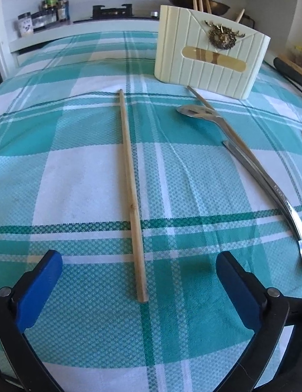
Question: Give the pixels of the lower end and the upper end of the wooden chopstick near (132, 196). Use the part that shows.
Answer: (143, 302) and (121, 89)

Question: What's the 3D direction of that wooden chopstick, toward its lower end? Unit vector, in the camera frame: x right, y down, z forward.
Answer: (0.14, 0.86, -0.50)

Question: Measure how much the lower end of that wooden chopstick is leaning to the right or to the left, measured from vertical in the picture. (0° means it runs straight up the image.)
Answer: To the right by 6°

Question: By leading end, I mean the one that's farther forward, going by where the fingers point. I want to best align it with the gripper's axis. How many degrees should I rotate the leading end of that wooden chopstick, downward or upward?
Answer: Turn it downward by 45°

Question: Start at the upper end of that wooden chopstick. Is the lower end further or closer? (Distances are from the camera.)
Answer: Closer

